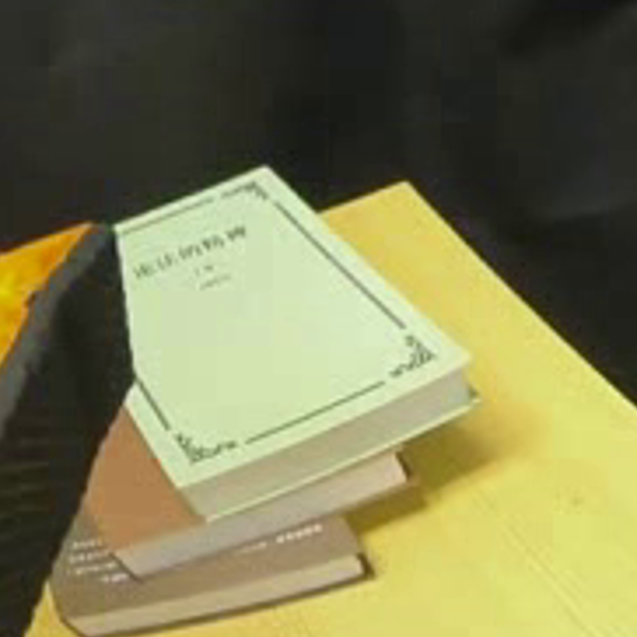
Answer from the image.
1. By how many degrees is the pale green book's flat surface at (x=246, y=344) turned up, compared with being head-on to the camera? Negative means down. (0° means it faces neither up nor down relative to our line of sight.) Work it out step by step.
Normal (right, down, forward): x=-0.28, y=-0.64, z=-0.72
Result: 41
